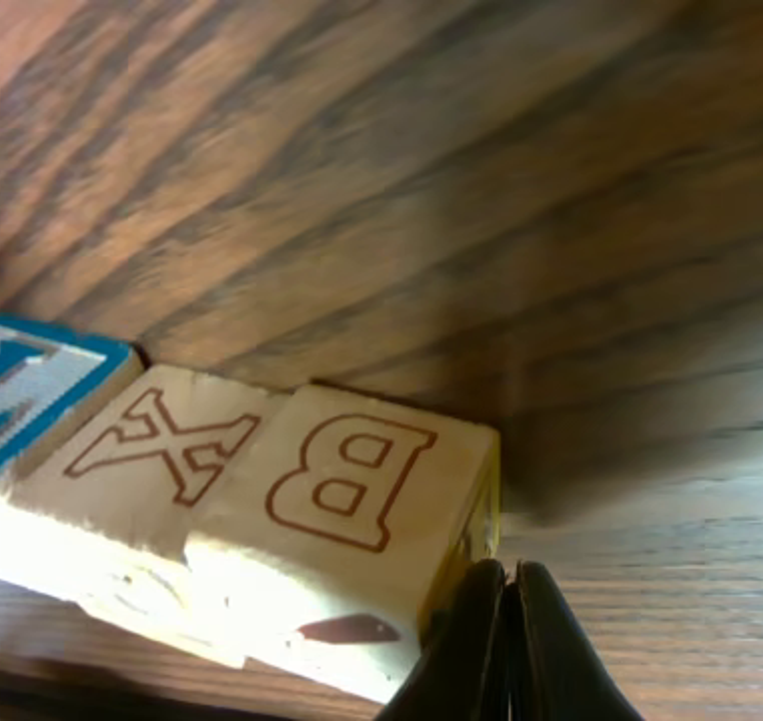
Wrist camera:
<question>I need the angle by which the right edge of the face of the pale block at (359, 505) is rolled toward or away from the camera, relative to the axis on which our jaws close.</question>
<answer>1° away</answer>
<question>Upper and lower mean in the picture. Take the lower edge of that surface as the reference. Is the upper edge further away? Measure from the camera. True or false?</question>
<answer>true</answer>
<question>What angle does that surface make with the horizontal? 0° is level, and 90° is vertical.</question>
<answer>87°</answer>
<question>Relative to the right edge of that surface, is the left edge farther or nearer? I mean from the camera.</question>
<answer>farther</answer>
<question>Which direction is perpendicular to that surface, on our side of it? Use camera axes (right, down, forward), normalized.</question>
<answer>(-0.12, -0.71, -0.69)</answer>
